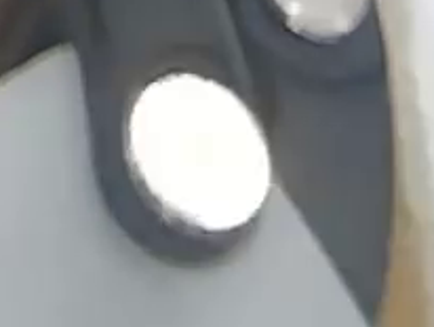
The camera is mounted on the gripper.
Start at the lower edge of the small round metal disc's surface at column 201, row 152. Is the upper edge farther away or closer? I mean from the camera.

Farther away.

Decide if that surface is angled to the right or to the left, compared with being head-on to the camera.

Right.

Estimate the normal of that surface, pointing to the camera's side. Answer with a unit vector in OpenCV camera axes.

(0.25, -0.33, -0.91)

